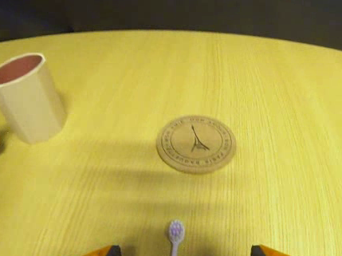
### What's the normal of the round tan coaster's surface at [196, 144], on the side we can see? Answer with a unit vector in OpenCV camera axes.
[-0.01, -0.70, -0.72]

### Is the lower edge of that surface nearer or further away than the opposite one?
nearer

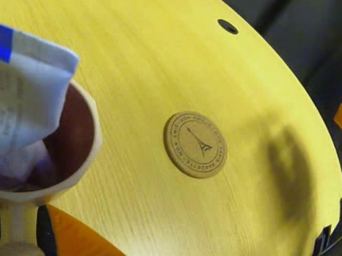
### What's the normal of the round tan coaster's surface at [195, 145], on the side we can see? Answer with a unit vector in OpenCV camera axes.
[0.53, -0.44, -0.73]

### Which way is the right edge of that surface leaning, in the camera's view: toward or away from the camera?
away

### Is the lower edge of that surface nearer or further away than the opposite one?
nearer

